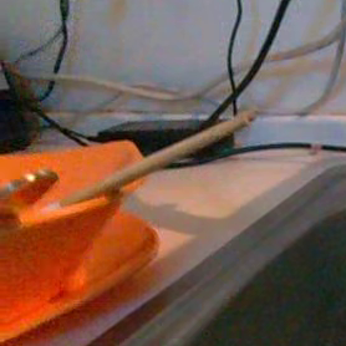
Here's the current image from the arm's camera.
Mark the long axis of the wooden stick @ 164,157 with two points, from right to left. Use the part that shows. 257,113 and 60,207
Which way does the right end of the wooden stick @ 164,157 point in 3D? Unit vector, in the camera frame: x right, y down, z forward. (0.63, -0.32, -0.71)
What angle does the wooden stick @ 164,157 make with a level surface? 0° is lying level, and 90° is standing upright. 22 deg
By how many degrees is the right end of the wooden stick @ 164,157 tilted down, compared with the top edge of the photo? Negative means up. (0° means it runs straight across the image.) -26
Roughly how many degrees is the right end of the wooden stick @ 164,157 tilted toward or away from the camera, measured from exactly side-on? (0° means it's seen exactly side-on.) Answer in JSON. {"direction": "toward", "degrees": 47}
